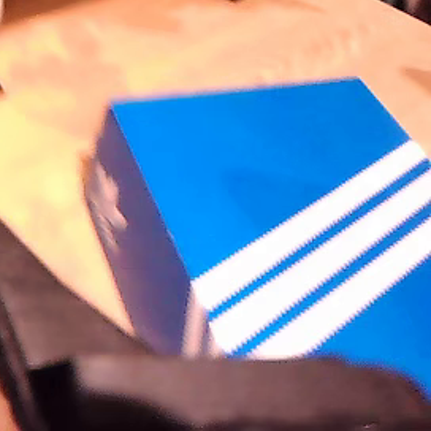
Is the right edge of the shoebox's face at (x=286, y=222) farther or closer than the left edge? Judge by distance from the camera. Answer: farther
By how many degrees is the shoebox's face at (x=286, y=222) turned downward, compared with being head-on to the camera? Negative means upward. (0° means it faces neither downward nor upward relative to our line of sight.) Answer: -41
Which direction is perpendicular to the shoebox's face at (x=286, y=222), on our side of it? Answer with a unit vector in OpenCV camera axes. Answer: (0.26, -0.62, -0.74)
